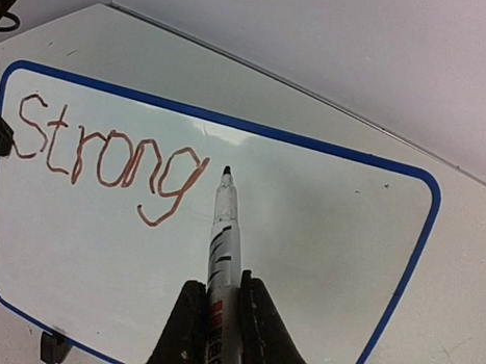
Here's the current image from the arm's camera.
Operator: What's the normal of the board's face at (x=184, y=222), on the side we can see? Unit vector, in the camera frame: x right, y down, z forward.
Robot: [-0.10, 0.27, -0.96]
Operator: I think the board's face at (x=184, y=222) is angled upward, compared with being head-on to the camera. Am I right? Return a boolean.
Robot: false
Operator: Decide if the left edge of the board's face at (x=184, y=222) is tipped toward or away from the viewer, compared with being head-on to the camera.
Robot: away
